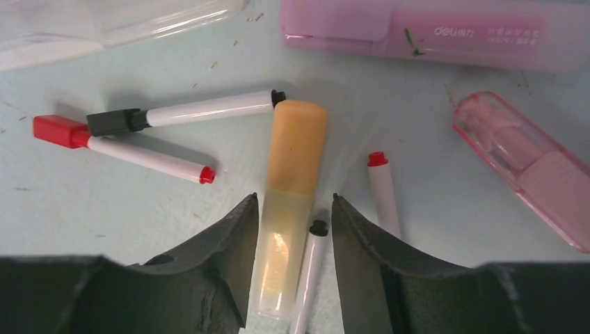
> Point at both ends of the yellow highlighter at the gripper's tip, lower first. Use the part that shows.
(270, 317) and (302, 101)
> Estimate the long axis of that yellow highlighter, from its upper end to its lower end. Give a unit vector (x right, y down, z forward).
(-0.14, 0.92, 0.37)
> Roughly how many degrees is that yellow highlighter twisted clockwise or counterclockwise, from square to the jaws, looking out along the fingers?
Clockwise by 9 deg
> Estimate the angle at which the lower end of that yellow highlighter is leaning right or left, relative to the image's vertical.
Left by 8 deg
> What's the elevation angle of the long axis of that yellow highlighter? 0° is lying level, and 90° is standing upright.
6 deg
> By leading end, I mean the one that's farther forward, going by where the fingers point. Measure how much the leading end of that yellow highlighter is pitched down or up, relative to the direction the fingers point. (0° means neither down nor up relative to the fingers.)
Up by 61 deg
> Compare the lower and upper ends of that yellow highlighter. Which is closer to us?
Upper
